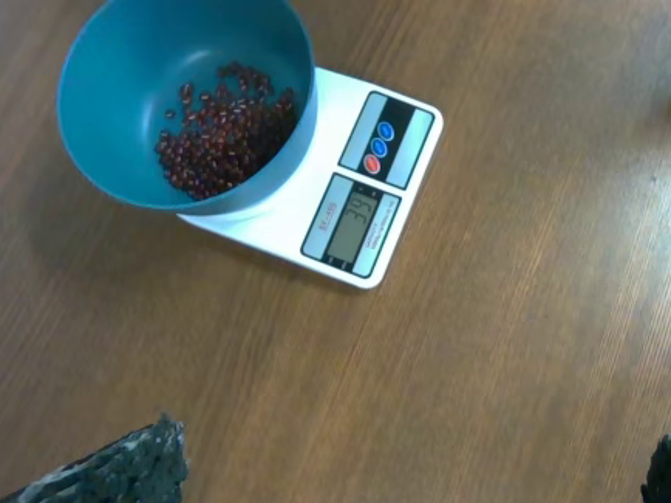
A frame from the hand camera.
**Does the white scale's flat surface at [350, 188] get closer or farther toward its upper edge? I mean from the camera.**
Farther.

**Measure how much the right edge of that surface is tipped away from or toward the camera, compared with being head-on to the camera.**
6 degrees toward the camera.

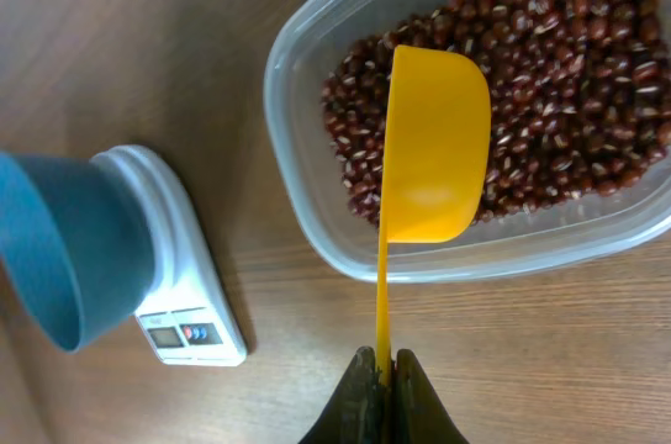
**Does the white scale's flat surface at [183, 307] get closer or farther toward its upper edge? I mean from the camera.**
Closer.

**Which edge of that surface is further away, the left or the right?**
The left edge.

